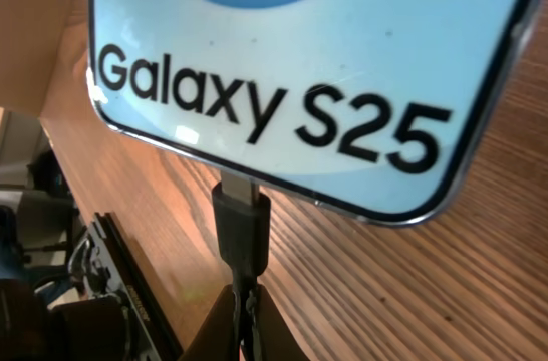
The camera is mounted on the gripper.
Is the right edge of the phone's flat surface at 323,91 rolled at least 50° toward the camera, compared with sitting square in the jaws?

no

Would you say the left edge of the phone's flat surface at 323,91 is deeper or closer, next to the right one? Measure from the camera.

deeper

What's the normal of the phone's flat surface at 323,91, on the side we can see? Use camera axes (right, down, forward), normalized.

[-0.43, 0.23, -0.87]

